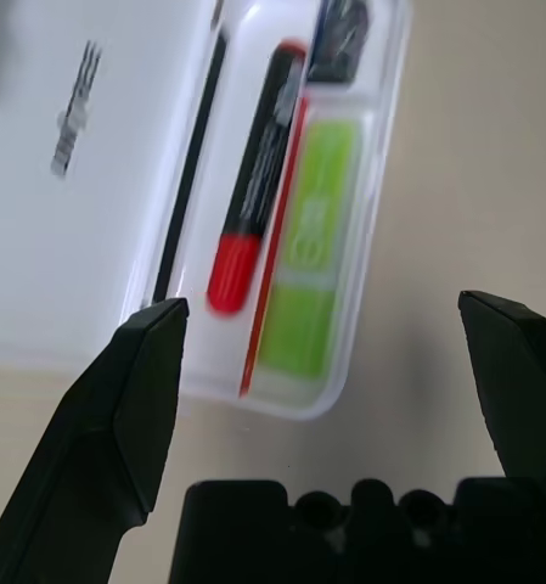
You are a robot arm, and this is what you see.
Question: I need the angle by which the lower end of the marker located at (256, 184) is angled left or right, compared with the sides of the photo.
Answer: Left by 15°

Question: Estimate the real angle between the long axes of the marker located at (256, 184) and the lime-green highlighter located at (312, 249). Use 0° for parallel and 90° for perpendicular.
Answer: 3°

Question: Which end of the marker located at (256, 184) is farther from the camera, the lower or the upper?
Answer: Upper

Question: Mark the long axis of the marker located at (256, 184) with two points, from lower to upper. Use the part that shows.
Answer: (222, 313) and (294, 42)

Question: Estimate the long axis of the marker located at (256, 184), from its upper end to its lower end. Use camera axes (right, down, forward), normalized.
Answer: [-0.24, 0.96, -0.15]

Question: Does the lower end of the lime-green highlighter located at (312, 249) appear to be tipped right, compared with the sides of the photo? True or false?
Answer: False

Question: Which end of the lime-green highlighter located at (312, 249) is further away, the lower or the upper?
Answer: Upper

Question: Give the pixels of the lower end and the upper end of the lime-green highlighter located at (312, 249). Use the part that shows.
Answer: (289, 375) and (337, 117)

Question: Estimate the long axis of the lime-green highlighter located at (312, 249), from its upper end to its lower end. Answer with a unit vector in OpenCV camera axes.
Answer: [-0.19, 0.97, -0.13]

